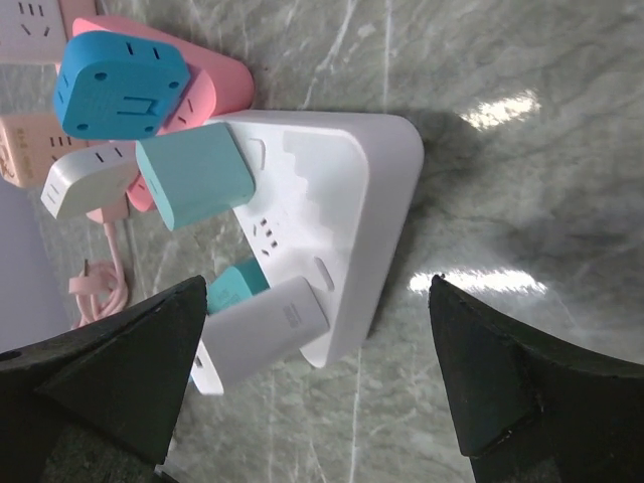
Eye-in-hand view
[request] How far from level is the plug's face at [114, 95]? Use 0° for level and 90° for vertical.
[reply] 85 degrees
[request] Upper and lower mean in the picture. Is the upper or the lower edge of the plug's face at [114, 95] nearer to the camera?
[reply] The upper edge
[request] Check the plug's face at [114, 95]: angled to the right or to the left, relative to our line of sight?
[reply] To the right
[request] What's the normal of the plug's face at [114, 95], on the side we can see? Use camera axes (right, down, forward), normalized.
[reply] [0.41, 0.89, -0.19]
